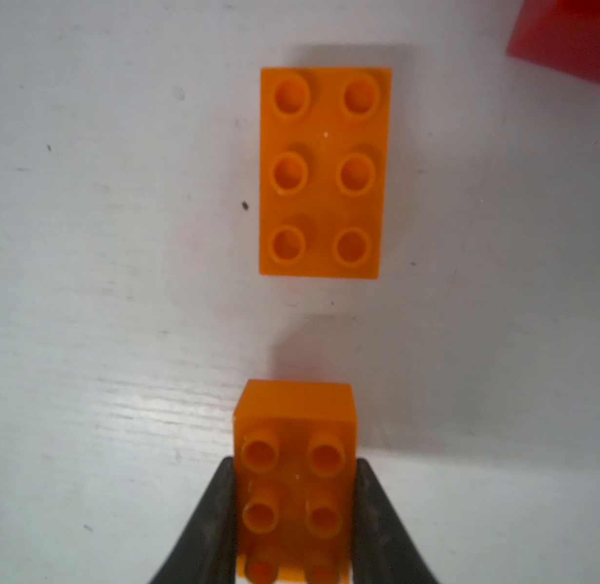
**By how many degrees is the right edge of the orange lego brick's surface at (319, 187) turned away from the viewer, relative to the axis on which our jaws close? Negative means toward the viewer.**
-3

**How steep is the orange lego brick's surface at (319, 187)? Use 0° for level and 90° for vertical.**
1 degree

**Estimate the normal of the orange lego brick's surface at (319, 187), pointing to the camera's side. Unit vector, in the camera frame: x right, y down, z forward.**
x=-0.02, y=0.17, z=-0.99

